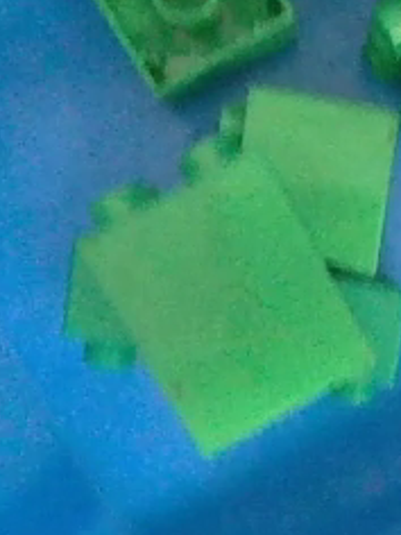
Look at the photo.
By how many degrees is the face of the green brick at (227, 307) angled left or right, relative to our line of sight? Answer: Left by 5 degrees.
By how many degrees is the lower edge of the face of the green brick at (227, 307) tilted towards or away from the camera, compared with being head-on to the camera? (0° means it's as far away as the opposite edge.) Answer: Away by 3 degrees.
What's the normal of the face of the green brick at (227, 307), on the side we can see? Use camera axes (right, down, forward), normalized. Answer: x=-0.11, y=0.01, z=-0.99
